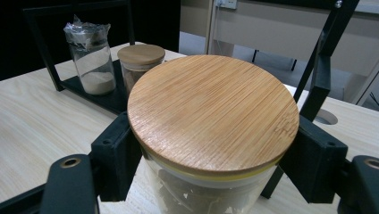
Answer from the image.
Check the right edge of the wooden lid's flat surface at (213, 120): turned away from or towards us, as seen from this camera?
away
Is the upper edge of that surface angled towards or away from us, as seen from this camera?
away
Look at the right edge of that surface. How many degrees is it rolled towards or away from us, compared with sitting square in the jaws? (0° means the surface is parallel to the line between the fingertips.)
4° away
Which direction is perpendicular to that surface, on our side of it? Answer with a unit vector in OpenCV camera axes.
x=0.08, y=-0.71, z=-0.70
